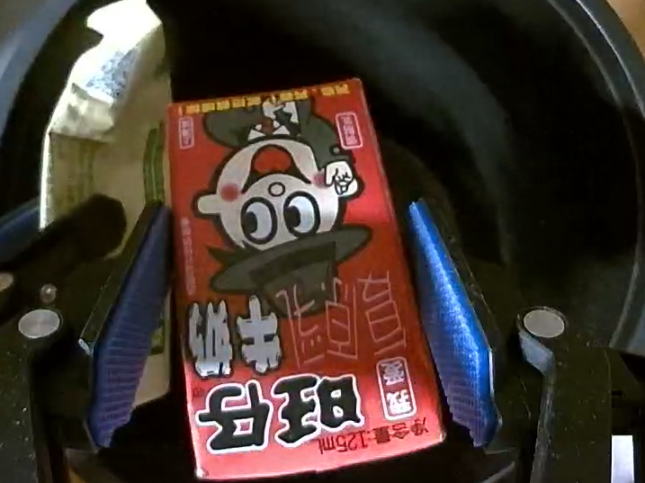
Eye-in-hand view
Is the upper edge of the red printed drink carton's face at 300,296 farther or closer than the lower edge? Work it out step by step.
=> Normal (right, down, forward): [0.03, -0.25, -0.97]
Result: farther
